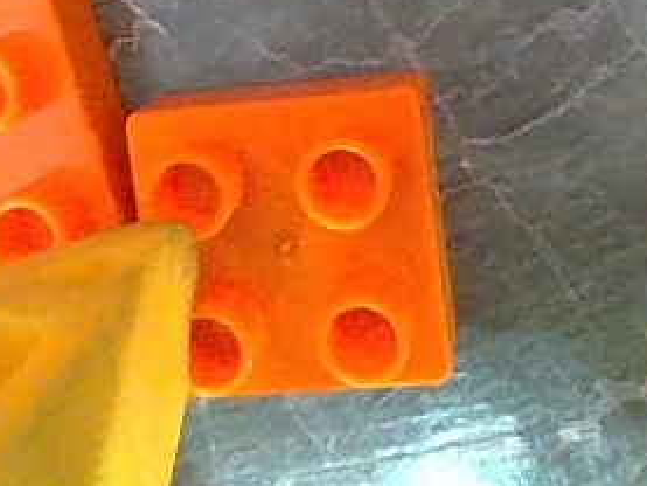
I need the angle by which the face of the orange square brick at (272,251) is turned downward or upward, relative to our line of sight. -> Down by 22°.
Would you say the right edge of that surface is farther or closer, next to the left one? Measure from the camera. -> Closer.
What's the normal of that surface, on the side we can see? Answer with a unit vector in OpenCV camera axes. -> x=-0.20, y=0.35, z=-0.91
